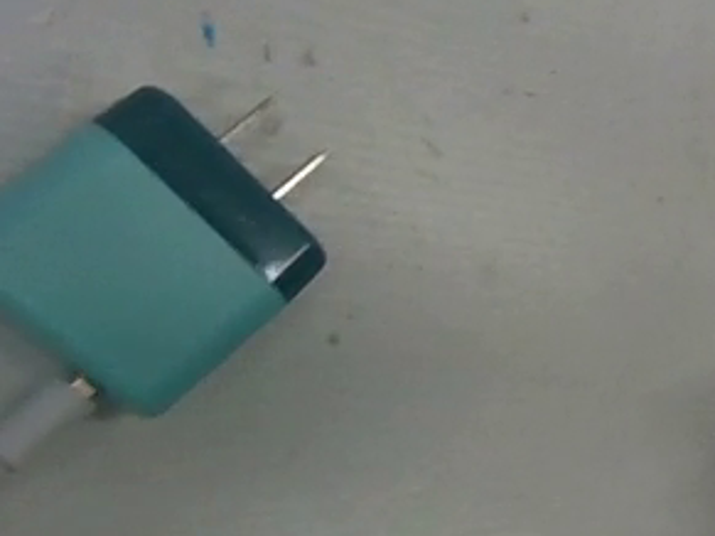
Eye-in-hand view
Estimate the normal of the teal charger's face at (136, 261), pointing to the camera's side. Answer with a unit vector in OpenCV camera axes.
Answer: x=0.28, y=-0.01, z=-0.96
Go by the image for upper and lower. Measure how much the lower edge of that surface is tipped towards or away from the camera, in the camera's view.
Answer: 1 degree towards
